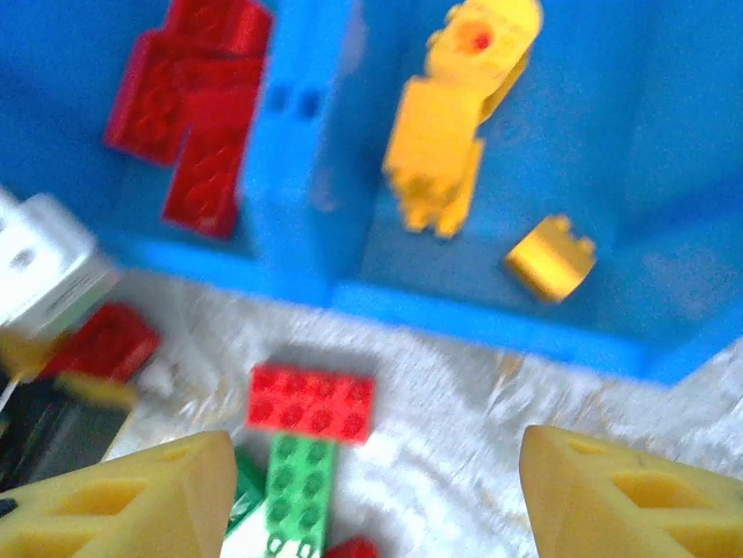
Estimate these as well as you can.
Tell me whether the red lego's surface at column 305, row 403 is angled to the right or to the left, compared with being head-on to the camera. To the left
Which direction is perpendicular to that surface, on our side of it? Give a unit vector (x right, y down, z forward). [-0.12, -0.14, -0.98]
